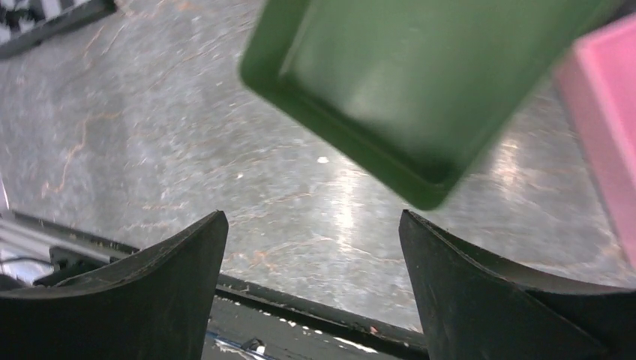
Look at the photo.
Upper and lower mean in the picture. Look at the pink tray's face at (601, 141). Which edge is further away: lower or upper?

Lower.

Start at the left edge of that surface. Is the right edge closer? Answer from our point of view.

Yes.

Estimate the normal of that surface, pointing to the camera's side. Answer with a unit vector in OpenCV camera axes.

x=-0.79, y=0.33, z=0.52

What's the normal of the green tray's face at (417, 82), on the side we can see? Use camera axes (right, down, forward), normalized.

x=-0.42, y=0.20, z=-0.88

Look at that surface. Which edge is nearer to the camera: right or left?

Right.

